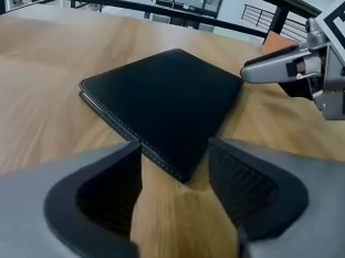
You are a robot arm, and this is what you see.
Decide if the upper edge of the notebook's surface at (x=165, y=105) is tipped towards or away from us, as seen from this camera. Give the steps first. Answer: Normal (right, down, forward): [0.24, -0.64, -0.73]
Result: away from us
